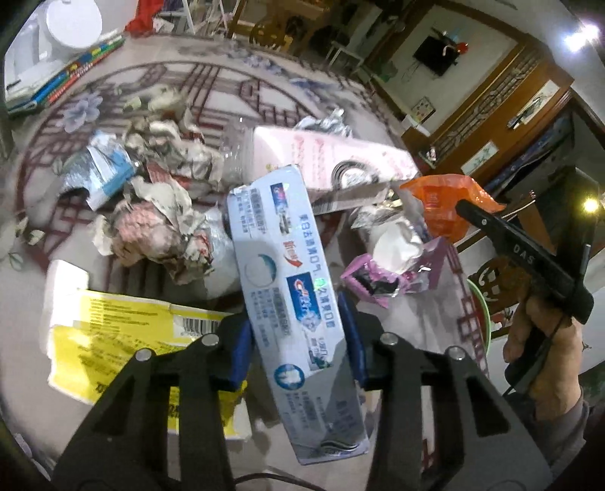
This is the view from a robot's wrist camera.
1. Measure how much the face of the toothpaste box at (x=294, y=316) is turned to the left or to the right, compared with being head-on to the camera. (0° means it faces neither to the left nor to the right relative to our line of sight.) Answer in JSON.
{"direction": "left", "degrees": 11}
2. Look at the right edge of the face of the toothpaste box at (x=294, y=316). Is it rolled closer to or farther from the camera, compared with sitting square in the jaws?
closer
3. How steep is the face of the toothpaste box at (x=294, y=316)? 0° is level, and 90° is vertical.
39 deg
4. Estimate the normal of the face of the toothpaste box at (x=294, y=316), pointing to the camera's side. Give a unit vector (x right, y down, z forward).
[-0.15, -0.16, -0.98]
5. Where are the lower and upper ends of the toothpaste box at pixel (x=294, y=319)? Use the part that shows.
(x=332, y=462) and (x=264, y=171)
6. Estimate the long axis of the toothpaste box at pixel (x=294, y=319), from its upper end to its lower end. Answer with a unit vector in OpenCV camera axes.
[0.22, 0.96, -0.19]
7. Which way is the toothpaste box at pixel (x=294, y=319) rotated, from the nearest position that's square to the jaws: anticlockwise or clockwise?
anticlockwise
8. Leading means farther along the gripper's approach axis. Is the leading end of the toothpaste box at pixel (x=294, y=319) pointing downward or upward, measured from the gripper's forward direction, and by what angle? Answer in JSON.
{"direction": "up", "degrees": 61}
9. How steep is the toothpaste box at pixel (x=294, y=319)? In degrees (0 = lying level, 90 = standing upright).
11 deg
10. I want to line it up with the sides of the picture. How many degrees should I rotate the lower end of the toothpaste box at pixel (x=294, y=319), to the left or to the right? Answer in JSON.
{"turn": "left", "degrees": 13}
